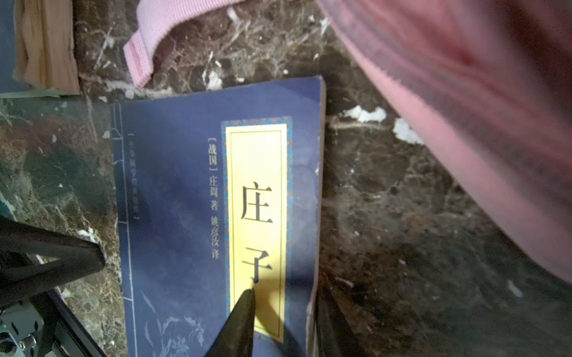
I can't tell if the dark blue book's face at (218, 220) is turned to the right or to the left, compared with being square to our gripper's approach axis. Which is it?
left
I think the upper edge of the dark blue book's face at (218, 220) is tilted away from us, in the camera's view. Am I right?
no
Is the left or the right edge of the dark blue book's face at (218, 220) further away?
left
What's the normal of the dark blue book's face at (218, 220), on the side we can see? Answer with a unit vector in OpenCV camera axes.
[-0.37, 0.08, -0.93]
